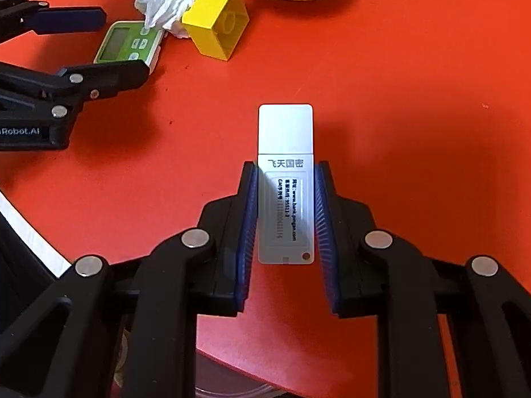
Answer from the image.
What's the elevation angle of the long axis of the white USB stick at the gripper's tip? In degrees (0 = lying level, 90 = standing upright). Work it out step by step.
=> Ends: upper <286, 104>; lower <288, 264>
Axis, lower to upper (right, down, forward): x=0.00, y=-1.00, z=0.01
Up: x=-0.20, y=-0.17, z=-0.97
Result: 10°
